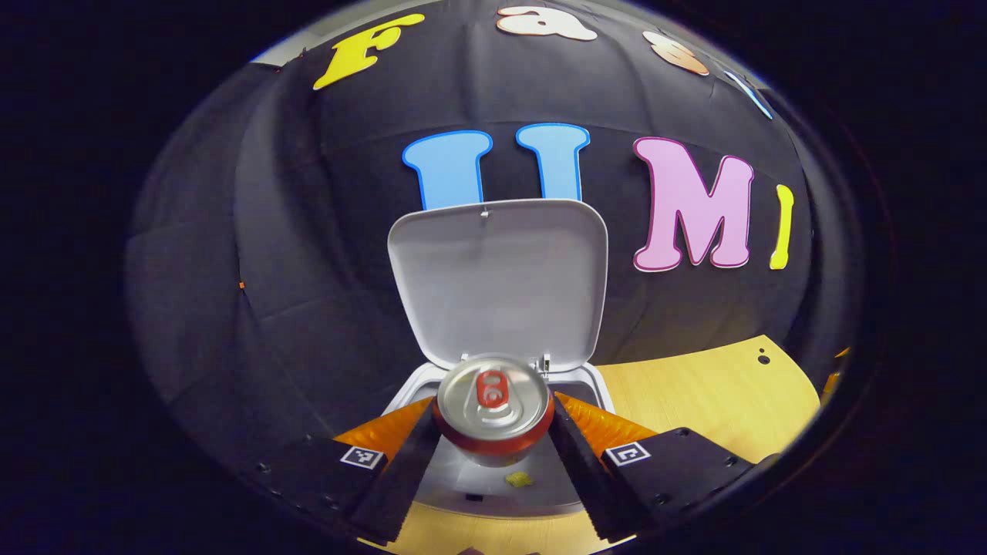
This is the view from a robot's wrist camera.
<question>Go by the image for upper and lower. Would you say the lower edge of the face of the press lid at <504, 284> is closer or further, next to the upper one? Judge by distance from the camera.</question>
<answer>further</answer>
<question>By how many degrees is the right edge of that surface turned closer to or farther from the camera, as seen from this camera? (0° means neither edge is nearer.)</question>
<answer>5 degrees closer to the camera</answer>
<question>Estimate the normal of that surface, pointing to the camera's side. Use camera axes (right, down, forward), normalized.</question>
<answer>(-0.12, 0.42, -0.90)</answer>
